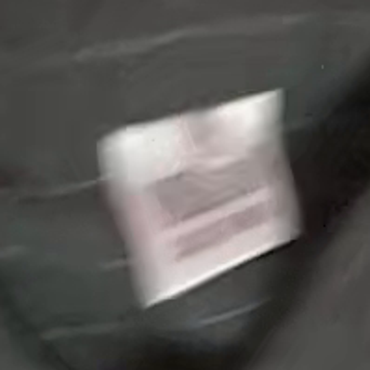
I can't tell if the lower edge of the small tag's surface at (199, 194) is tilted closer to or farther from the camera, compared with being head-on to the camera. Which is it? farther from the camera
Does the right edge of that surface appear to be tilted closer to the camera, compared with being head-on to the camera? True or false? false
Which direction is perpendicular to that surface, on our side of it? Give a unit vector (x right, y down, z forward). x=0.60, y=0.21, z=-0.77
